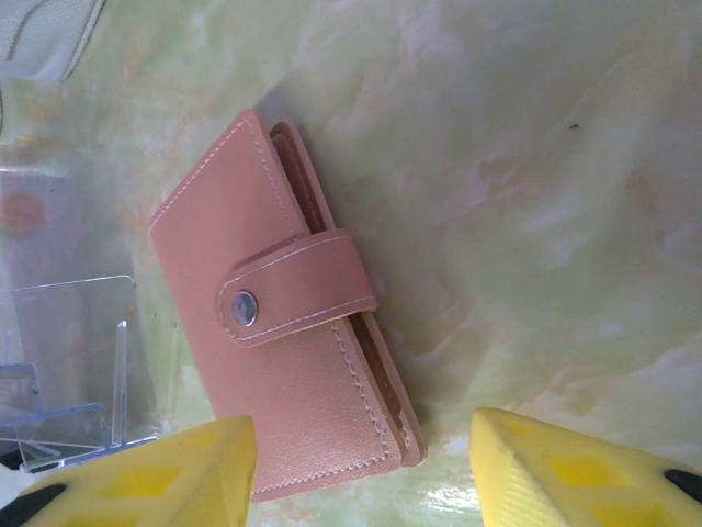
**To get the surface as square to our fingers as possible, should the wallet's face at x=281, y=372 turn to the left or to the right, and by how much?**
turn it 36 degrees to the right

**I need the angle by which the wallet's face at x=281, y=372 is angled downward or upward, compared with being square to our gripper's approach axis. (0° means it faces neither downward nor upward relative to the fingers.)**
19 degrees upward

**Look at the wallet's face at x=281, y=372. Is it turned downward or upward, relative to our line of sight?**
downward

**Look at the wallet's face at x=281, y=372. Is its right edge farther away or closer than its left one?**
closer

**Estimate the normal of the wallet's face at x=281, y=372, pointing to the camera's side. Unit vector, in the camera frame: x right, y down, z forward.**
x=-0.59, y=0.10, z=-0.80

